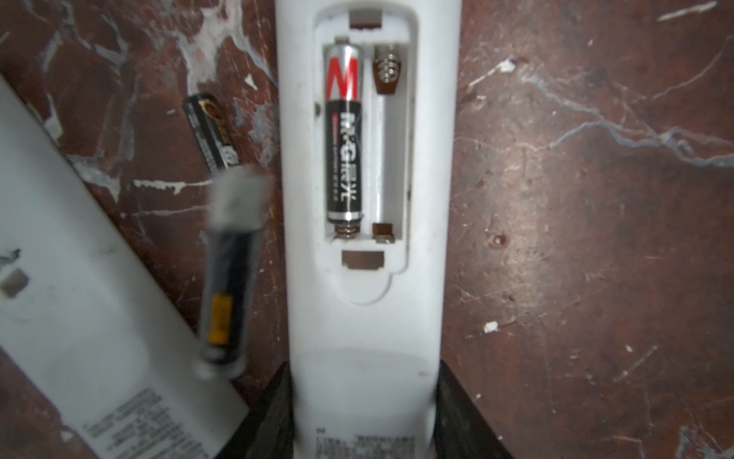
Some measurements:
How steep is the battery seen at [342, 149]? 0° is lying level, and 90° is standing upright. 0 degrees.
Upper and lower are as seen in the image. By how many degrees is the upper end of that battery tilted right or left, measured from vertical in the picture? Left by 1 degree.
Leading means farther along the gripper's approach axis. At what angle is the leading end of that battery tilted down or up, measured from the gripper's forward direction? Up by 73 degrees.
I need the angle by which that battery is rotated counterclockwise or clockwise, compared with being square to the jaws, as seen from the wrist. 0 degrees.
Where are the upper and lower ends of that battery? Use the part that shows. [341, 43] and [344, 238]
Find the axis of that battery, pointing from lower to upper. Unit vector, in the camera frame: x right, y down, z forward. x=0.00, y=-0.98, z=-0.18
